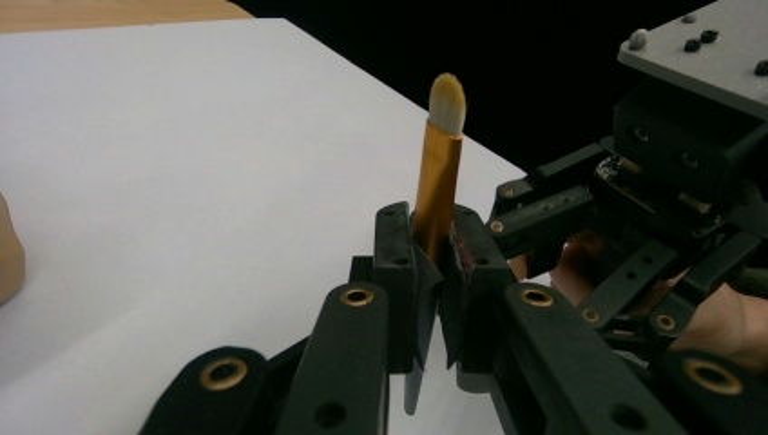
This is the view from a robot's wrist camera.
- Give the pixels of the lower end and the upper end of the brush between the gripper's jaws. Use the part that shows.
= (426, 260) and (453, 73)
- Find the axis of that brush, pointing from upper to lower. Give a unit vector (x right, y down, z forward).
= x=-0.09, y=0.92, z=0.37
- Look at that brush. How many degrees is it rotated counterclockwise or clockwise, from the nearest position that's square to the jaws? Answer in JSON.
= {"direction": "clockwise", "degrees": 5}
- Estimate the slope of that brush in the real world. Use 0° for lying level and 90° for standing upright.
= 65 degrees.
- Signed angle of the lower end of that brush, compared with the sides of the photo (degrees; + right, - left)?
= -8
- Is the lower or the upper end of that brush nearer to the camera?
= The upper end.
